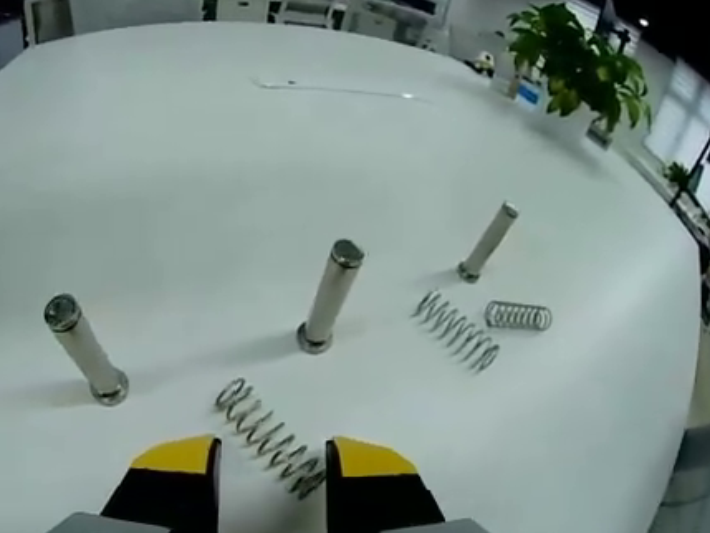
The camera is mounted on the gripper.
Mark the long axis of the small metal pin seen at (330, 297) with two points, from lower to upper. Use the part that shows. (308, 352) and (352, 241)
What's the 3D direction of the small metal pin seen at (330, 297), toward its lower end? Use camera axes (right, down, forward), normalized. x=-0.29, y=0.68, z=0.68
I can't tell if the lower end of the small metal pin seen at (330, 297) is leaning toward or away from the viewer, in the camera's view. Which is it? Away from the viewer
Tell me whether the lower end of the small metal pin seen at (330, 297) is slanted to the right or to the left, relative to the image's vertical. To the left
